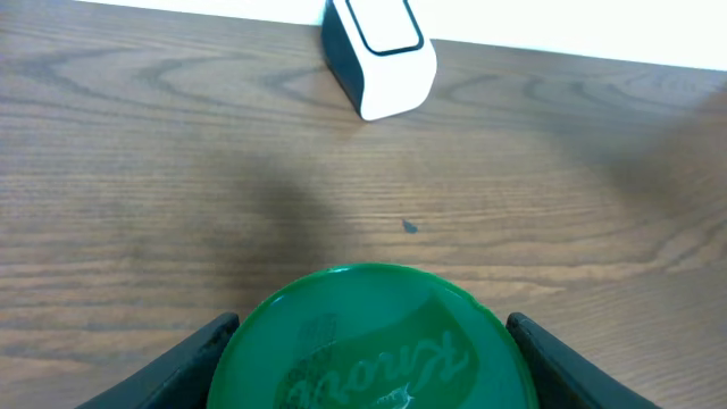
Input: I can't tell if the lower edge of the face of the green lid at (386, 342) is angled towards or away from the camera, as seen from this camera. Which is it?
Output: towards the camera
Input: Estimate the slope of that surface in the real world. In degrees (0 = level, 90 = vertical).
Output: 19 degrees
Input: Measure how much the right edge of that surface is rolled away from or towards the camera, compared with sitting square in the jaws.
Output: 1 degree towards the camera
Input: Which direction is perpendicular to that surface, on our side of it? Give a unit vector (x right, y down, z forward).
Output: x=-0.02, y=-0.65, z=-0.76
